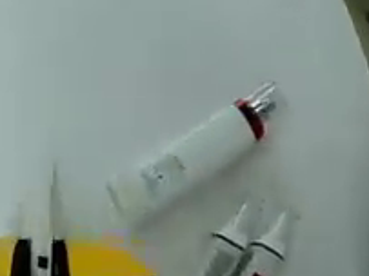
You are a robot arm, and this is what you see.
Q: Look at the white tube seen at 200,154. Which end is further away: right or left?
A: right
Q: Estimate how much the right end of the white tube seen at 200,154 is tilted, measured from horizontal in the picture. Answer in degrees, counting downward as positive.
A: -34
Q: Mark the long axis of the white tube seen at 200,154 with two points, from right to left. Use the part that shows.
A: 279,95 and 115,208
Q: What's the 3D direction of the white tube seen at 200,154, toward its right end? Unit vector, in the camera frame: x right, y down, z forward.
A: x=0.80, y=-0.51, z=0.31
